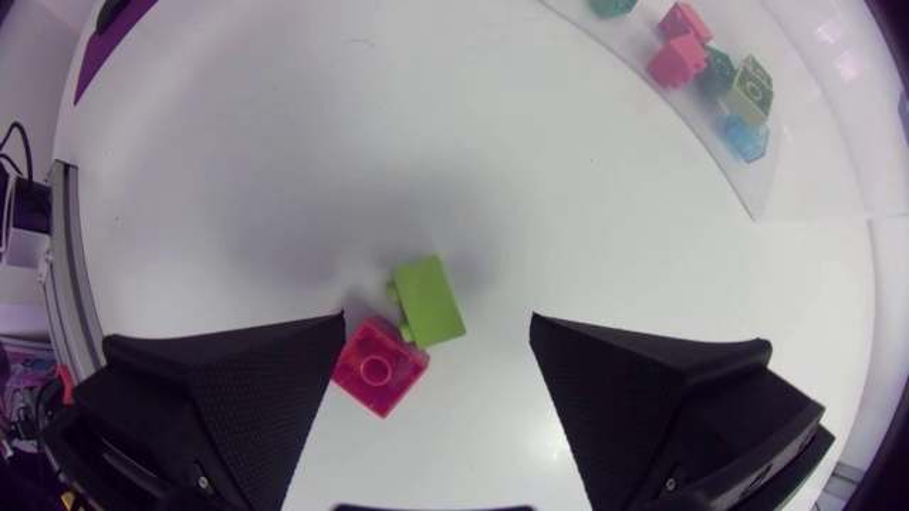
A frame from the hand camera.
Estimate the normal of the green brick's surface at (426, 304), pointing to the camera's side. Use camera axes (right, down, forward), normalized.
[0.01, -0.08, -1.00]
